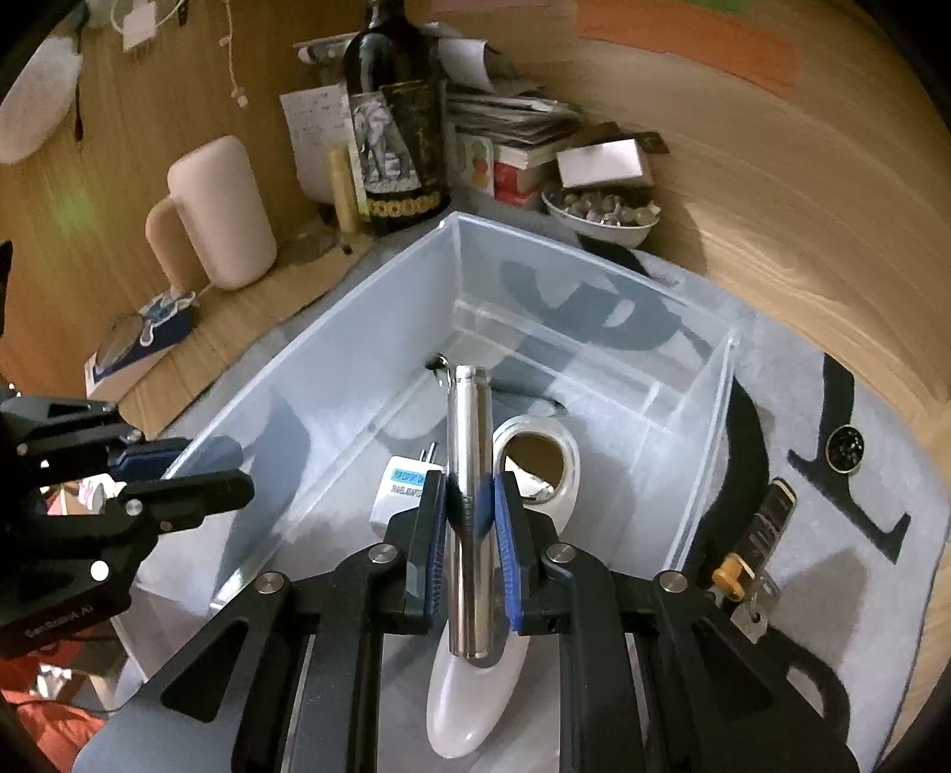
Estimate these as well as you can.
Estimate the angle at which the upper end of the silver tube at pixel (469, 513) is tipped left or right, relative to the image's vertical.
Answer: Right by 1 degree
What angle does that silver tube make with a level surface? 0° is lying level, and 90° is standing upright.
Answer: 20 degrees
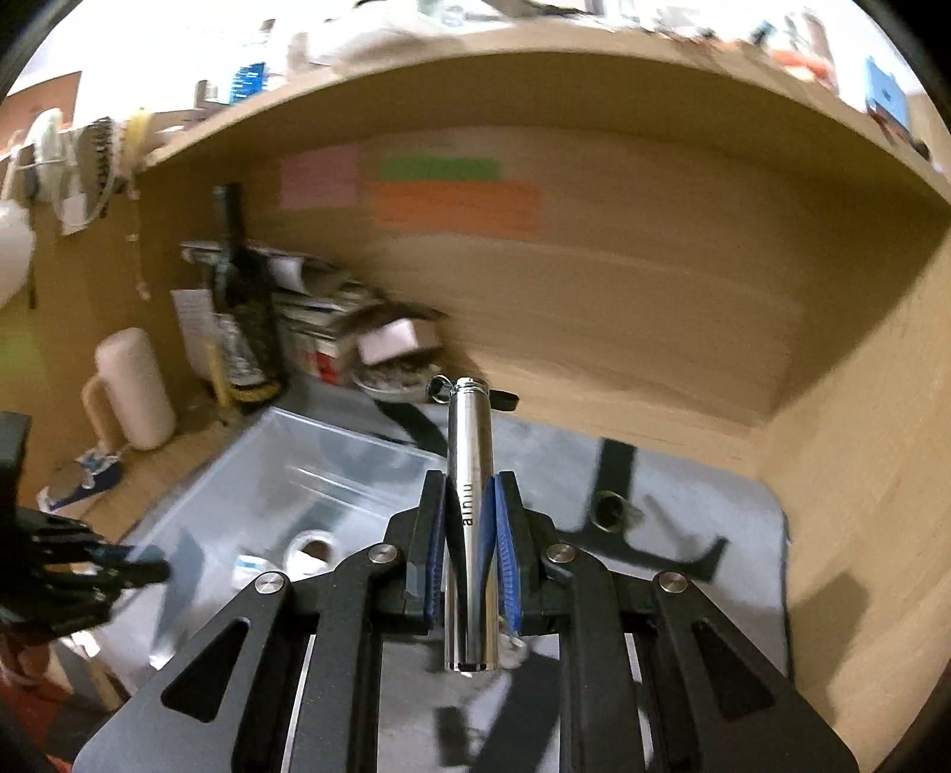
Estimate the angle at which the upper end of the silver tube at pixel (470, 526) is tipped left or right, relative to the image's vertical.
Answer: 0 degrees
